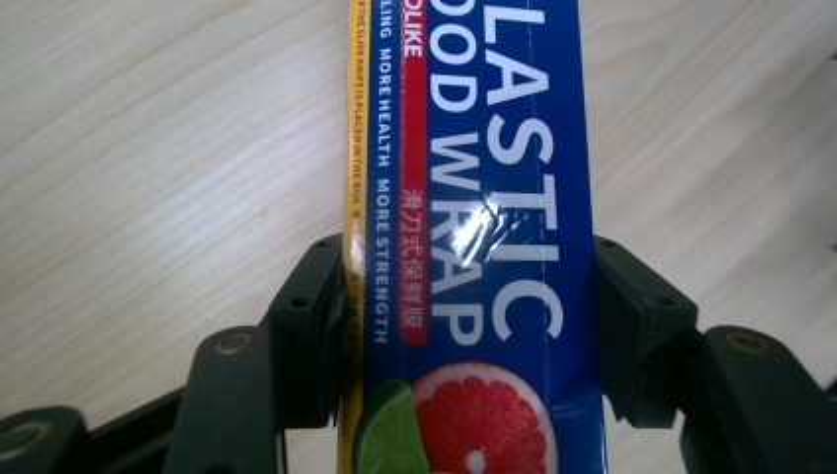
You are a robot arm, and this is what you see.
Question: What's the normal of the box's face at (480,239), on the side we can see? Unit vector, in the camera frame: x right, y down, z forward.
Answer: (0.09, -0.23, -0.97)

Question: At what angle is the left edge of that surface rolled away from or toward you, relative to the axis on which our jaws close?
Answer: 5 deg toward.

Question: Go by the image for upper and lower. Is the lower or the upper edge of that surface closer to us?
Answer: Lower.

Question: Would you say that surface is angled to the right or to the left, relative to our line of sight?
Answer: Right.

